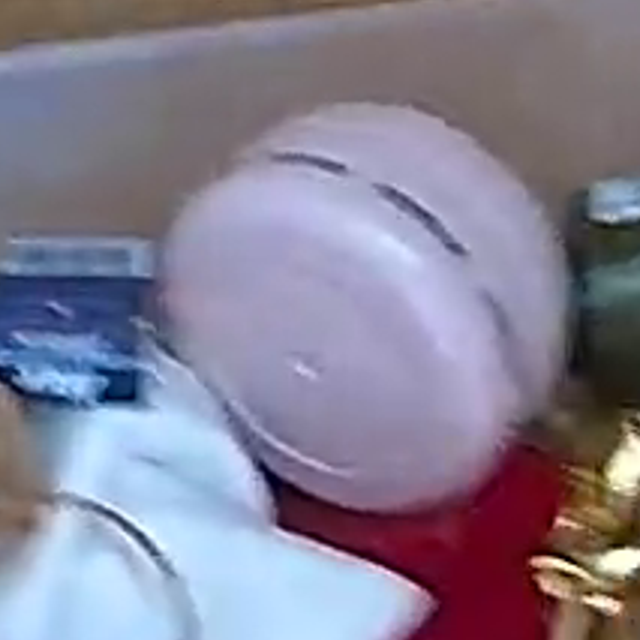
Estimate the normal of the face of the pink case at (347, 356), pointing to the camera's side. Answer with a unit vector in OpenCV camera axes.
[-0.55, 0.53, -0.65]
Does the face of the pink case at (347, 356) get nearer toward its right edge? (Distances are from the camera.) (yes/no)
yes
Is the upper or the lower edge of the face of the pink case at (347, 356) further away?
lower
